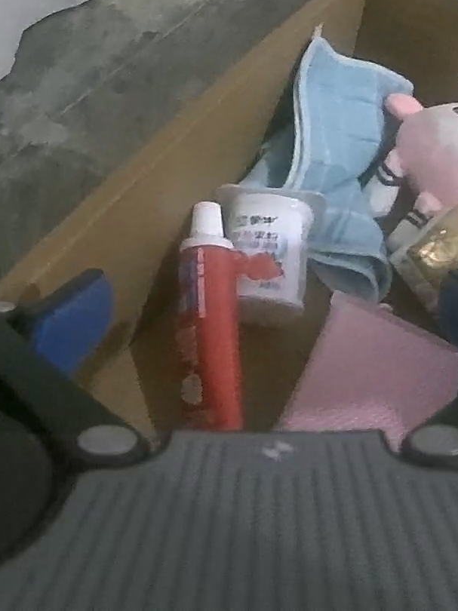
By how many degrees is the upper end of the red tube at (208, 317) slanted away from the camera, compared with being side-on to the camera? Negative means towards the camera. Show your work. Ends: upper (207, 202); lower (210, 430)
Axis, lower to upper (right, down, forward): x=-0.02, y=-0.98, z=0.20
Result: 11
